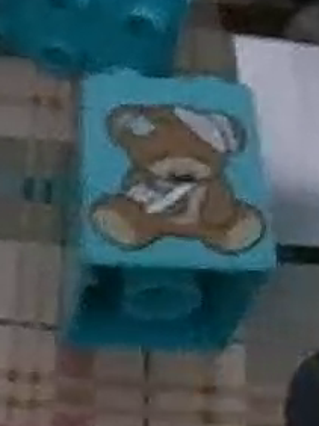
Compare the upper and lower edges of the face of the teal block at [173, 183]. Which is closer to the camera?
Lower.
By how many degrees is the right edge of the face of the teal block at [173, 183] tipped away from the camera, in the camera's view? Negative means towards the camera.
14
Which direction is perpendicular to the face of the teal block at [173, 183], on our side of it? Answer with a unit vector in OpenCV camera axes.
[0.19, -0.53, -0.82]
